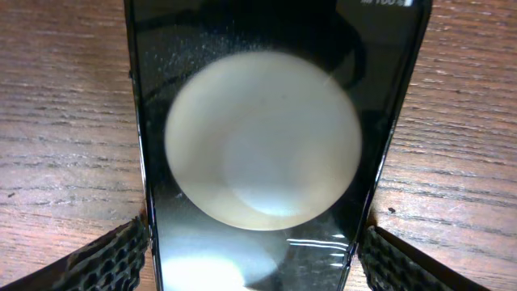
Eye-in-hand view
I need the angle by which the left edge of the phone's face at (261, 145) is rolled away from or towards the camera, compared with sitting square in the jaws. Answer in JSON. {"direction": "away", "degrees": 2}
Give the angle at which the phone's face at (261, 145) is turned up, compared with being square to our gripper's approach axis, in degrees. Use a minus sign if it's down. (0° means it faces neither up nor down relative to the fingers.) 3
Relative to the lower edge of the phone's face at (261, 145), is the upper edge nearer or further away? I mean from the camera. nearer
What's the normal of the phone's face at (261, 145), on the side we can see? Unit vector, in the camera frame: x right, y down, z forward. [-0.03, 0.40, -0.92]
